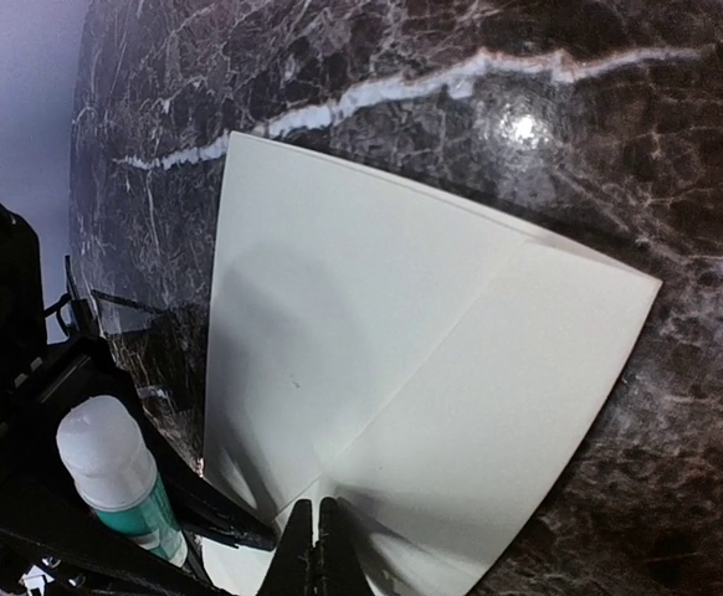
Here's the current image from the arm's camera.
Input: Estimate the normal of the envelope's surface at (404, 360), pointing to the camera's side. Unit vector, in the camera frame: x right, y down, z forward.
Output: (-0.71, 0.10, -0.70)
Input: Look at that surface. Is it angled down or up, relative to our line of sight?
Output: down
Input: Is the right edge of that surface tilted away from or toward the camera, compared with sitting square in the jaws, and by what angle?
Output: toward the camera by 51°
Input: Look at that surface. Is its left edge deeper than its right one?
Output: yep
